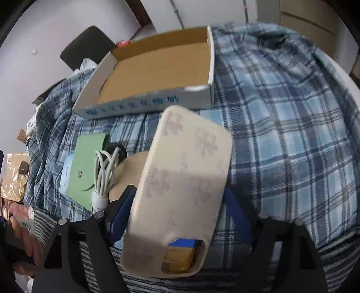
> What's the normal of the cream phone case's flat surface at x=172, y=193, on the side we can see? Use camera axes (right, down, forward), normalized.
(0.37, -0.17, -0.91)
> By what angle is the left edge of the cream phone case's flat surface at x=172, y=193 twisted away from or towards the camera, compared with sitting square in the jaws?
towards by 22 degrees
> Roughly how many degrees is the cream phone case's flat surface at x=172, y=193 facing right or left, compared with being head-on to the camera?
right by 19 degrees
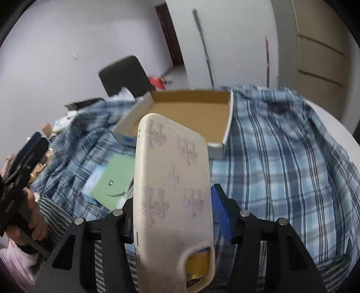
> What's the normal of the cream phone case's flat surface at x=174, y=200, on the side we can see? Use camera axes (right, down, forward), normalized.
(0.63, -0.37, -0.68)
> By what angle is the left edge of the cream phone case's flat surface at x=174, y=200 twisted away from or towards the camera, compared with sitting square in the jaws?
towards by 39 degrees
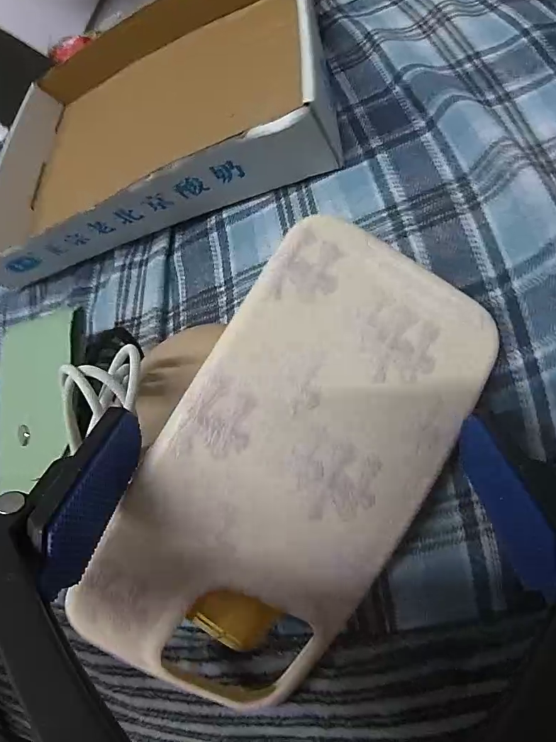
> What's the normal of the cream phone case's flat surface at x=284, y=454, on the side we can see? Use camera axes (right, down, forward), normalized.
(0.03, -0.09, -1.00)
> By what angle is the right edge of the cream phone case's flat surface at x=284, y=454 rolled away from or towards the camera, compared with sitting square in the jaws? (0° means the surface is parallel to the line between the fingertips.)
away by 4 degrees
